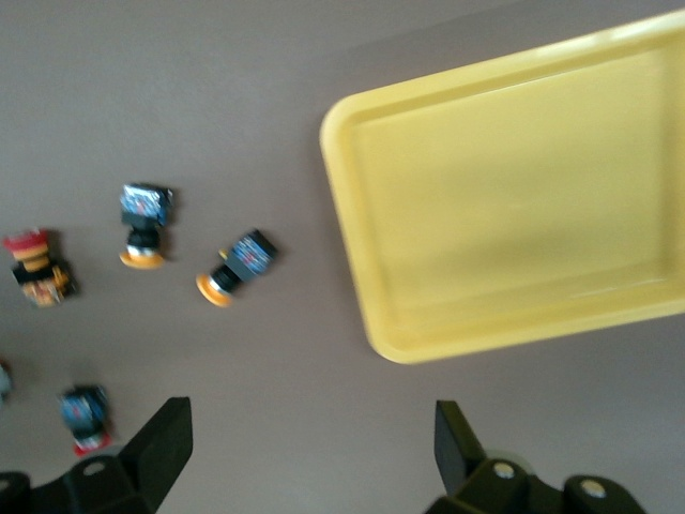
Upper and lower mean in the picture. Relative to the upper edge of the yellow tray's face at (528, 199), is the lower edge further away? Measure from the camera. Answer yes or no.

yes

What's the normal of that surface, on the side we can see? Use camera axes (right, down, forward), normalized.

(-0.05, 0.31, -0.95)

